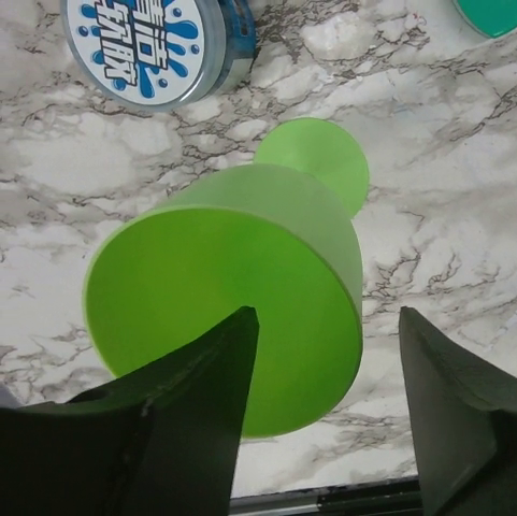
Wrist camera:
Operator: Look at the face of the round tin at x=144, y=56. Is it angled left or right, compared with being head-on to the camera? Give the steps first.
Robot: Normal (right, down, forward): [-0.26, 0.45, -0.85]
Result: left
